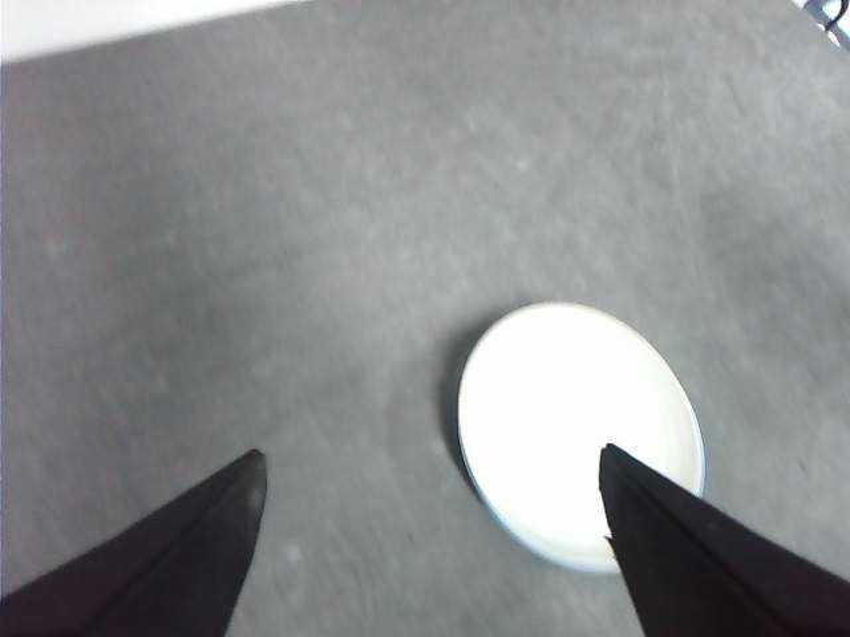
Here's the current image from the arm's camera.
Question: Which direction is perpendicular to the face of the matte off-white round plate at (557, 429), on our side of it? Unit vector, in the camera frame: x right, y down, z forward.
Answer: [0.22, -0.42, -0.88]

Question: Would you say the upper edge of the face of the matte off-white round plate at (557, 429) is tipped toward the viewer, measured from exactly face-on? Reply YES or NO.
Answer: NO

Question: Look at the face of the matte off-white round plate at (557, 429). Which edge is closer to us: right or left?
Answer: the left edge

